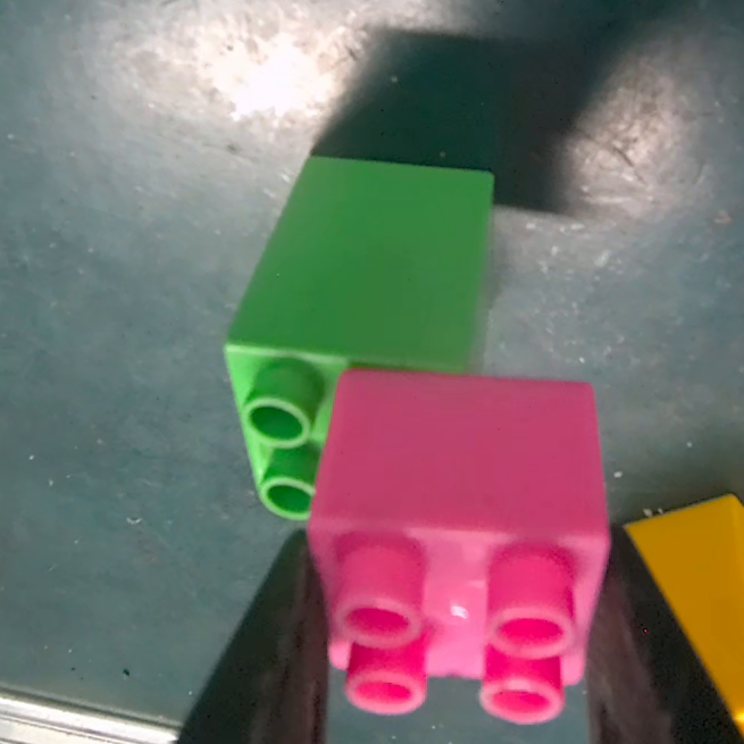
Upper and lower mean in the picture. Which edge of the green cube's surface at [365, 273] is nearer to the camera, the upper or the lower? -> The lower edge
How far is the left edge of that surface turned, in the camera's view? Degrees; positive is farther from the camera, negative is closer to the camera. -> 1
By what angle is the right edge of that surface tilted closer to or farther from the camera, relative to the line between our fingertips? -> 3 degrees farther from the camera
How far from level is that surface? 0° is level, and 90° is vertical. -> 87 degrees
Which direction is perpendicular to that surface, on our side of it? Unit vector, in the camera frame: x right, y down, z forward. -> [-0.01, -0.60, -0.80]
